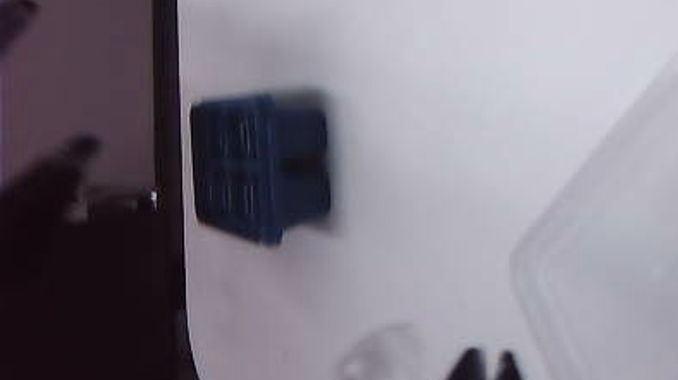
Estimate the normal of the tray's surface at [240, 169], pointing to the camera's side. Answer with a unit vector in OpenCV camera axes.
(-0.89, 0.14, -0.44)

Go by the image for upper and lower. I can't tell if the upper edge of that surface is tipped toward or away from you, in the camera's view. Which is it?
toward

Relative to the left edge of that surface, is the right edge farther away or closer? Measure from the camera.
closer

